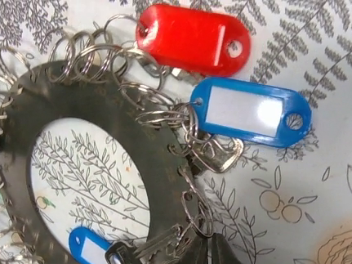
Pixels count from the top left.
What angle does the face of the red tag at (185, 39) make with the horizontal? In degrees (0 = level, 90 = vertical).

3 degrees.

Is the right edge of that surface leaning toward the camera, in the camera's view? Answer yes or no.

Yes.

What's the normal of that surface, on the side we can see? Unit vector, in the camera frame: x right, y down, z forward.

(-0.46, 0.06, -0.88)

